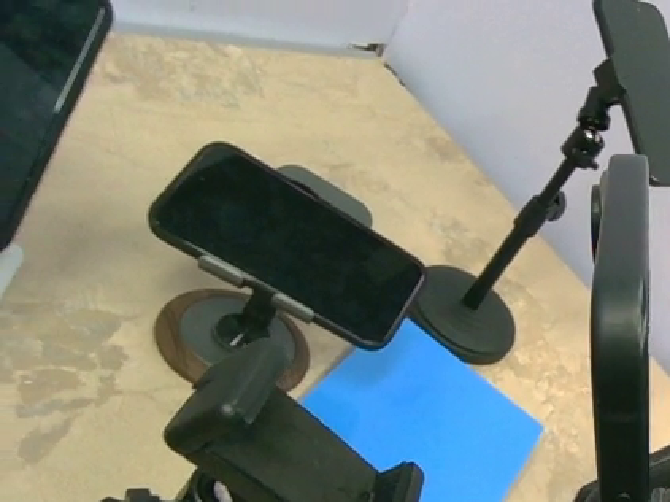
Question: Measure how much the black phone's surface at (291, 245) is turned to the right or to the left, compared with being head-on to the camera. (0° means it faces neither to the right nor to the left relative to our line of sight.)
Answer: Right by 7°.

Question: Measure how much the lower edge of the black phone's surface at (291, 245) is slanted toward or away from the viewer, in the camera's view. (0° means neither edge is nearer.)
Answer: Toward by 20°.

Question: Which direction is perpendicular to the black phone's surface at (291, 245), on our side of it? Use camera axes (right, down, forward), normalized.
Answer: (0.17, -0.33, -0.93)

